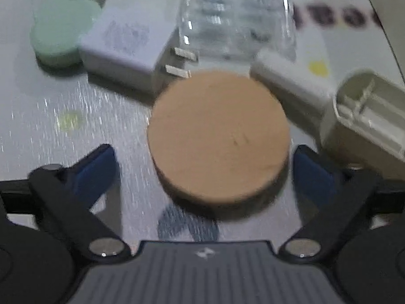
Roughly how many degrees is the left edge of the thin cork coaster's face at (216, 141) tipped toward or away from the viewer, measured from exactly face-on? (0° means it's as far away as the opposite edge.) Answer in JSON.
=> {"direction": "toward", "degrees": 4}
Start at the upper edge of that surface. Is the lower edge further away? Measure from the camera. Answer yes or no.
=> no
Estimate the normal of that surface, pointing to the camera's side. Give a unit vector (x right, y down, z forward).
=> x=0.03, y=-0.36, z=-0.93
